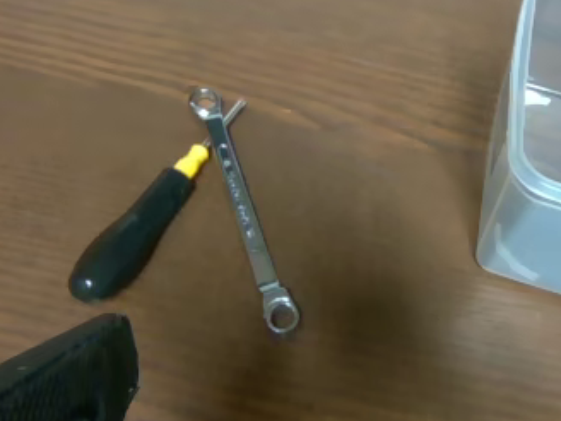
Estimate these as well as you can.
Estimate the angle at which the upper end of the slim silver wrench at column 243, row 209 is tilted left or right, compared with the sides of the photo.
left by 19 deg

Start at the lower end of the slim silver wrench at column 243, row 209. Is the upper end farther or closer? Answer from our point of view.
farther

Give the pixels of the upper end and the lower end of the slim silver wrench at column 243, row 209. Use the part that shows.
column 202, row 86 and column 286, row 333

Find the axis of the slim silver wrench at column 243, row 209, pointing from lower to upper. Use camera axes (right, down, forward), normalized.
(-0.31, -0.80, 0.51)

